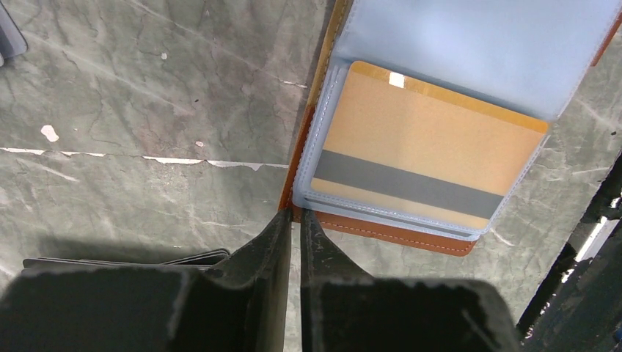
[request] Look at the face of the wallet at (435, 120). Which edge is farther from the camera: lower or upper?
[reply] lower
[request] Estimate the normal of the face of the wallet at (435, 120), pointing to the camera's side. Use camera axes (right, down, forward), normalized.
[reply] (0.04, 0.43, -0.90)
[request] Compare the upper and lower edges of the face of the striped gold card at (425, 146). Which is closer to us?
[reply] upper
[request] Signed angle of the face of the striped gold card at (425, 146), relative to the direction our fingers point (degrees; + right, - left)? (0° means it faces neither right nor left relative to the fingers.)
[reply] 2
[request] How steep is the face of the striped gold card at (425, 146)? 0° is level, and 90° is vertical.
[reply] 1°
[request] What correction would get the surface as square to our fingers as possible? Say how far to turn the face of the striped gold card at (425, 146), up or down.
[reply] turn it down by 23°
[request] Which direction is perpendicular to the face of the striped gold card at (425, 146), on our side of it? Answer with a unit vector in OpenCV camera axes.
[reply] (0.03, 0.46, -0.89)
